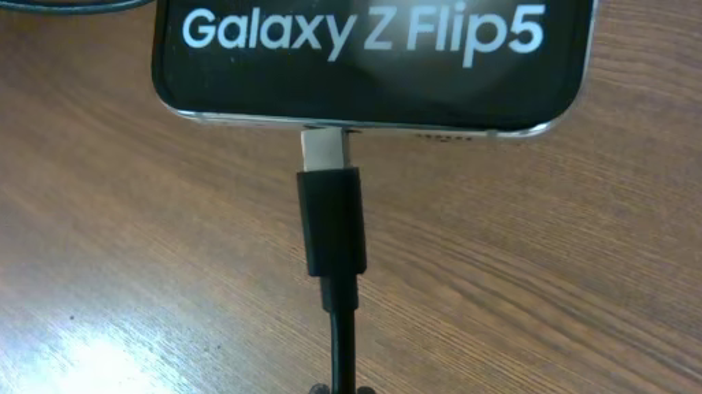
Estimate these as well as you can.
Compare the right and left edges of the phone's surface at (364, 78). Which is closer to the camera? right
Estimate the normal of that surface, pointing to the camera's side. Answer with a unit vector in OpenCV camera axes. (-0.25, -0.05, -0.97)
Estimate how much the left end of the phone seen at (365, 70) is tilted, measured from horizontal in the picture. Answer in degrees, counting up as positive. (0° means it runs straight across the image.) 1
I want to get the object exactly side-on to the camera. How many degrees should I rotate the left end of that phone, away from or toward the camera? turn it toward the camera by 17 deg
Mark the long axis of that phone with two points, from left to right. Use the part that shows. (151, 69) and (585, 73)
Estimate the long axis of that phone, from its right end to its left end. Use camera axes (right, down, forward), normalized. (-0.96, -0.08, 0.26)
